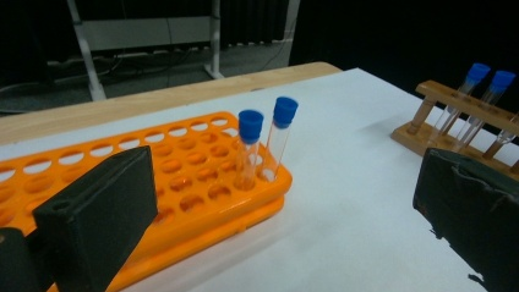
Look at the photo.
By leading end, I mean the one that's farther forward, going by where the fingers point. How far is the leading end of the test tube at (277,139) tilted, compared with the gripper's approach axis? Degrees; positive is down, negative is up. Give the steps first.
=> Ends: lower (266,180); upper (288,97)
Axis, upper to lower (right, down, forward): [-0.16, 0.75, 0.64]
Fingers: [0.00, -0.30, 0.95]
Result: 67
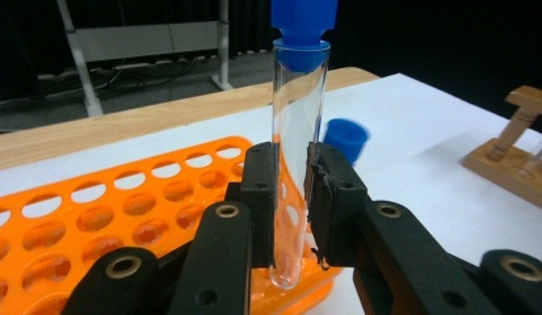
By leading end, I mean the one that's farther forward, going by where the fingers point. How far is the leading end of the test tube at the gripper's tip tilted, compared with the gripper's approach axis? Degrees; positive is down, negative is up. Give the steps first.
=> Ends: lower (285,289); upper (300,40)
Axis, upper to lower (right, down, forward): [-0.01, 0.84, 0.54]
Fingers: [-0.02, -0.30, 0.95]
Result: 75
